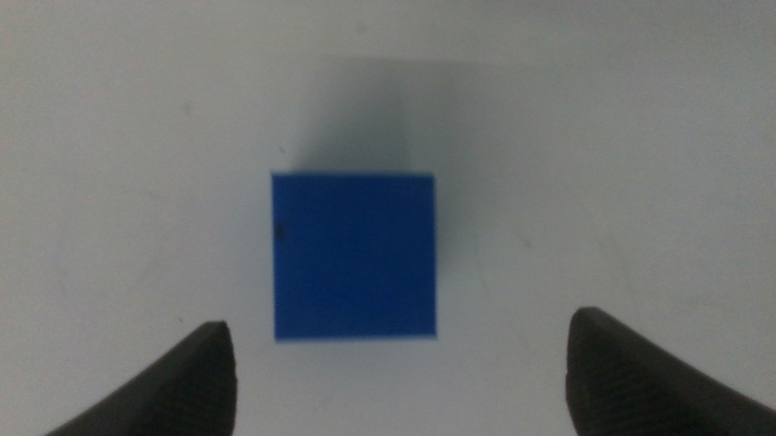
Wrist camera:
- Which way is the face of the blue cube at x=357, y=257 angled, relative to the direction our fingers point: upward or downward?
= Upward.
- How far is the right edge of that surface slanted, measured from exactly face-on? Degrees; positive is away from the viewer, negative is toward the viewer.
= 1
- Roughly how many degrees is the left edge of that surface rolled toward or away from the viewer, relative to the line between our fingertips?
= 5 degrees toward the viewer.
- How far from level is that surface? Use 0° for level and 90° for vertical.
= 2 degrees.
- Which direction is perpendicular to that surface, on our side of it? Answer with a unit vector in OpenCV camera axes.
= (0.08, -0.03, -1.00)
